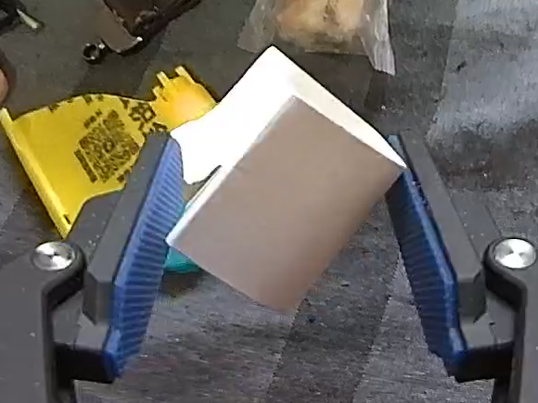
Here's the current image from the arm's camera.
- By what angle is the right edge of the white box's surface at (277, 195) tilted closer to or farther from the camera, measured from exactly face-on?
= 1 degree farther
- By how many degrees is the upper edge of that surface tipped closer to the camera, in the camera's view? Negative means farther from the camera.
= 19
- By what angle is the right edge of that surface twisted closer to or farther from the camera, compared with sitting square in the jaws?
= 2 degrees farther
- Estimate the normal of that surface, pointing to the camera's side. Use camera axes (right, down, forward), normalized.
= x=0.01, y=0.34, z=-0.94
